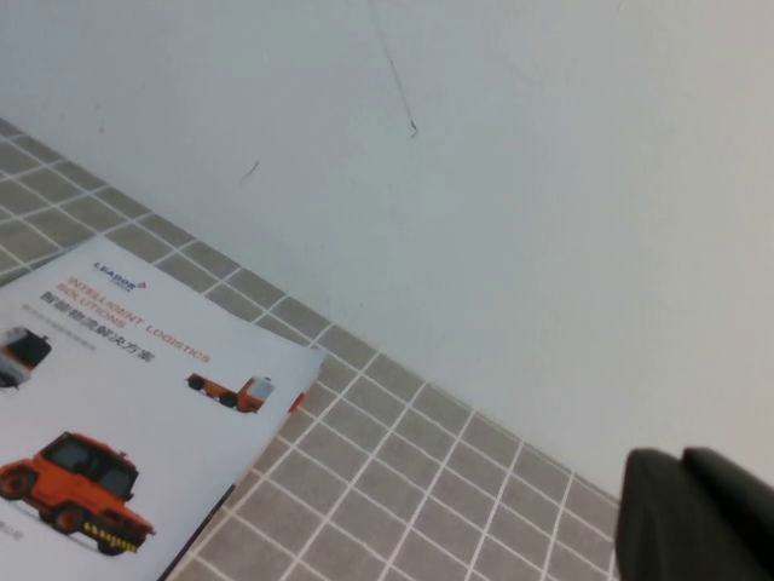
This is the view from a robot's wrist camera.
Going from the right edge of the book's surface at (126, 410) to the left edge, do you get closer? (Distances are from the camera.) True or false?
True.
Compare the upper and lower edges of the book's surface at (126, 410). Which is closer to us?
The lower edge.
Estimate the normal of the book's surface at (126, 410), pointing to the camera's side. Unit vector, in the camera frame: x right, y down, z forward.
(0.42, -0.78, -0.46)
